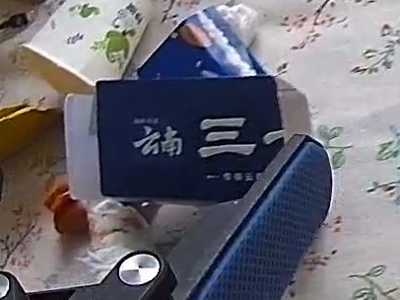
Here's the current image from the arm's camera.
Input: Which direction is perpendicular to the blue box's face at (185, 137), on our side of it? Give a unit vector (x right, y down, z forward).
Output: [-0.43, 0.02, -0.90]
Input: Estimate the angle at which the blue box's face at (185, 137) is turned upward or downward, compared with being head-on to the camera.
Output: 0 deg.
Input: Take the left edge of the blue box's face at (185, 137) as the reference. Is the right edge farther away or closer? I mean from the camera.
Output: Closer.
